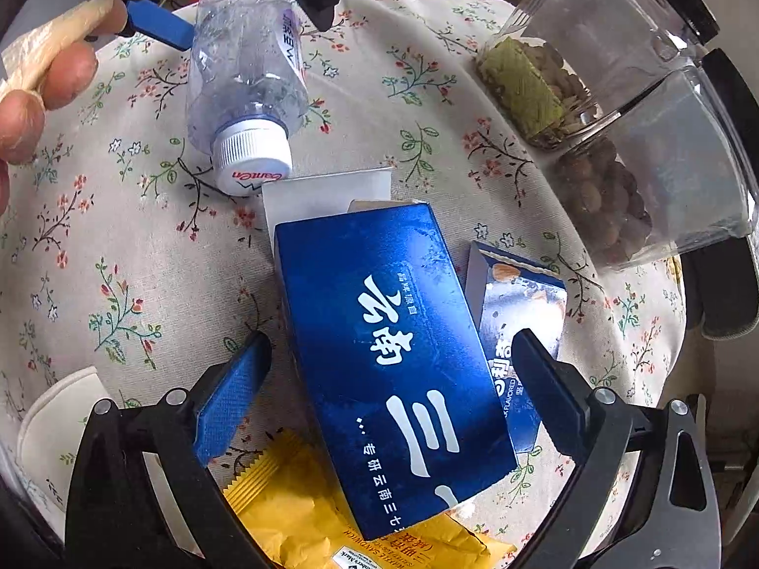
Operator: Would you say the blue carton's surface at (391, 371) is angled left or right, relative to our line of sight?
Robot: Right
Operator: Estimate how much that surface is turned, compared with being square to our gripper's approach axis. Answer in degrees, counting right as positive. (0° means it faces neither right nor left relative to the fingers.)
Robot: 16
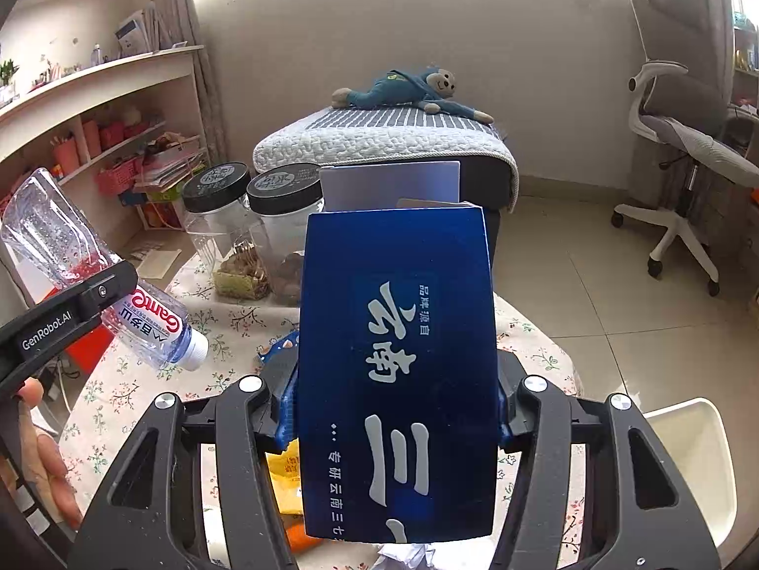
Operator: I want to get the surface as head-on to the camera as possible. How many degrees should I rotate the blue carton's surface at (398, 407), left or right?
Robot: Turn it 3° right
